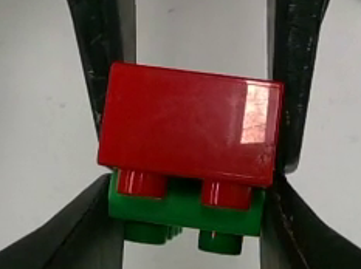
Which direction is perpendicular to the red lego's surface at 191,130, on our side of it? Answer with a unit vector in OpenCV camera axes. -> x=-0.10, y=-0.12, z=-0.99
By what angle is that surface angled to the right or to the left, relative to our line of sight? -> 5 degrees to the left
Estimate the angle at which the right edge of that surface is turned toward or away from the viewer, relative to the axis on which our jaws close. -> 2 degrees toward the viewer
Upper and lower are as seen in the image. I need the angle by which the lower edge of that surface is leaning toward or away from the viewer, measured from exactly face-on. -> 7 degrees toward the viewer
